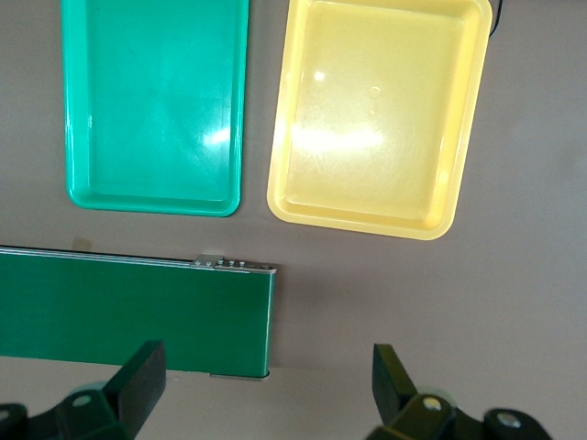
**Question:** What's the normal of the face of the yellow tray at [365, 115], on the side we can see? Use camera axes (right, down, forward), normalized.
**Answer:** x=-0.04, y=0.13, z=-0.99

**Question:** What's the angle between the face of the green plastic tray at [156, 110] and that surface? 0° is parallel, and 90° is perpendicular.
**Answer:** 0 degrees

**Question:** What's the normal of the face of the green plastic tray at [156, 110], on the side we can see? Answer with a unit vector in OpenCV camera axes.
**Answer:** x=-0.04, y=0.13, z=-0.99

